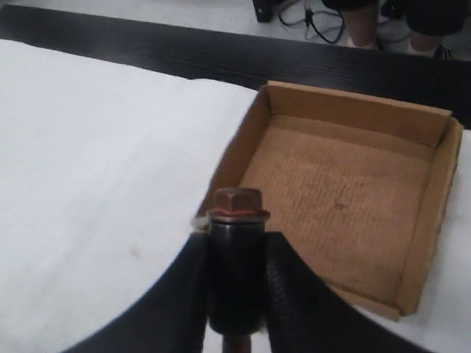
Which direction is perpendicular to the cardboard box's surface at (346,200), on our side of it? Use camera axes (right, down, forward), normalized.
[-0.26, -0.42, -0.87]
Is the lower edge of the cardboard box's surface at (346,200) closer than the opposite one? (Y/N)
Y
